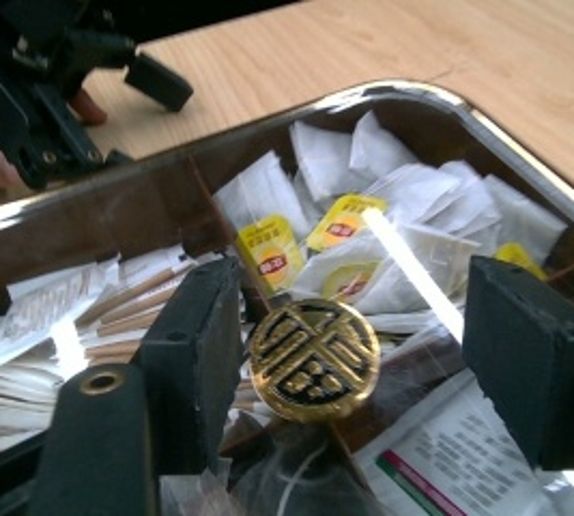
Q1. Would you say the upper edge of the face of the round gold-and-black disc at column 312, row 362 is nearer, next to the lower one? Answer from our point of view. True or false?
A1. false

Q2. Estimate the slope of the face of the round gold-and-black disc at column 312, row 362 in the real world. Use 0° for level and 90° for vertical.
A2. 2 deg

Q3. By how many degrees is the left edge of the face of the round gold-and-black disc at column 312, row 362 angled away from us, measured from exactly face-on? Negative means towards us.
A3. 3

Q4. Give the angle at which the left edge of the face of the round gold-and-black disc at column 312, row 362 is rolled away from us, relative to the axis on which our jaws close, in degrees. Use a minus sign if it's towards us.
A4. 4

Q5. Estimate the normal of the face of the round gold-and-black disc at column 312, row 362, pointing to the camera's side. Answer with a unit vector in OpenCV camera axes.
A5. (-0.10, -0.58, -0.81)

